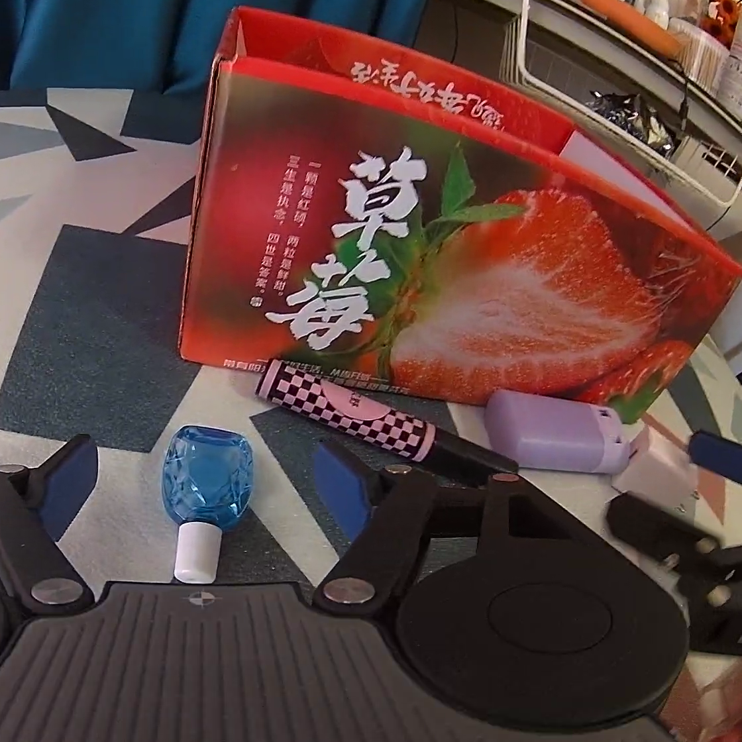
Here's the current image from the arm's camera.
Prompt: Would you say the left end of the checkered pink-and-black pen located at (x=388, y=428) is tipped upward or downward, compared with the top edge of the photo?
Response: up

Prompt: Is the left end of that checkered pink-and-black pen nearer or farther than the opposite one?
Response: nearer

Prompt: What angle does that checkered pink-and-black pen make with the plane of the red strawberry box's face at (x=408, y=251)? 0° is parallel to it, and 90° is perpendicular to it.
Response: 19 degrees

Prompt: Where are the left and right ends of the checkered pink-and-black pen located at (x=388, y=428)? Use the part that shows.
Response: (x=262, y=375) and (x=513, y=479)

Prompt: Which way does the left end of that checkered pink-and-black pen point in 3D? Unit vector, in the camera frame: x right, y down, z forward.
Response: [-0.91, -0.38, -0.14]

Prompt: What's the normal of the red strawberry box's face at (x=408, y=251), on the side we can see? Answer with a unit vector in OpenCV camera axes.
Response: [0.16, 0.71, -0.68]

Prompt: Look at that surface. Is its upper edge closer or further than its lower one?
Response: closer

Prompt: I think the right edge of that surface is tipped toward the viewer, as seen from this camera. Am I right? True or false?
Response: false

